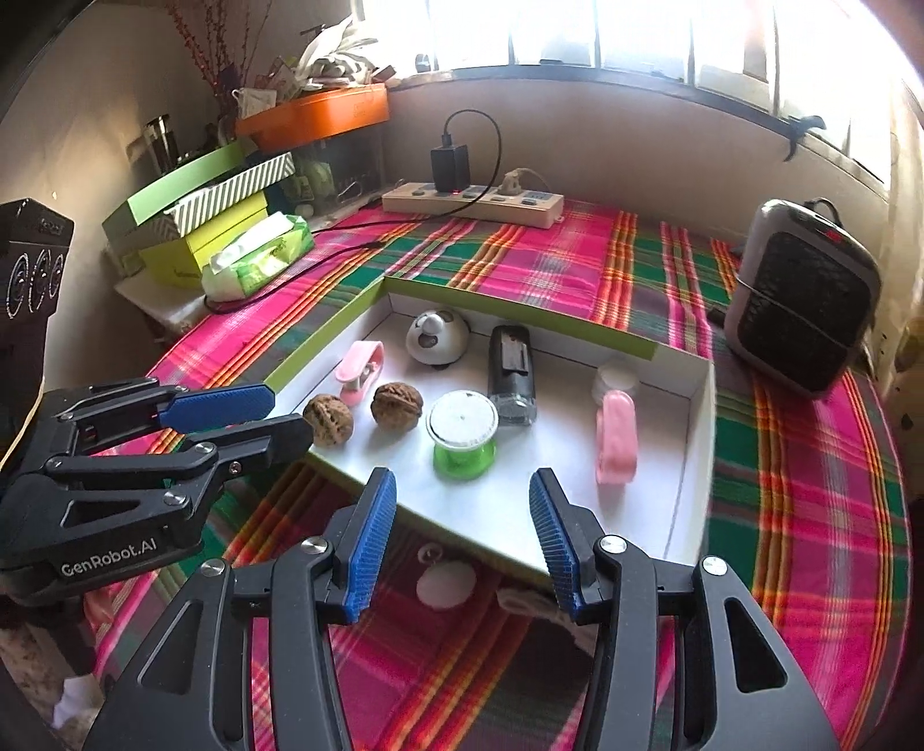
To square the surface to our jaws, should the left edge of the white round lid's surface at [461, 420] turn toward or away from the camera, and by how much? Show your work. Normal (right, down, forward): (-0.09, -0.70, -0.71)
Line between the fingertips: (1.00, 0.00, 0.01)
Result: turn it 5 deg toward the camera
